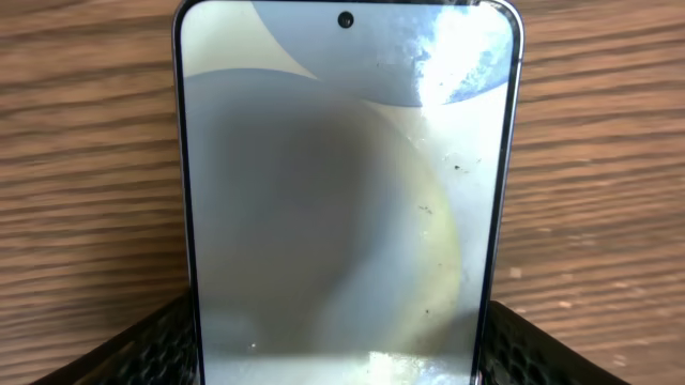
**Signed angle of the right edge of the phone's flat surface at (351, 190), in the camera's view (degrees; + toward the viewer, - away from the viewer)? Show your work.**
Normal (right, down, forward): [-0.02, 0.22, -0.97]
Result: 0

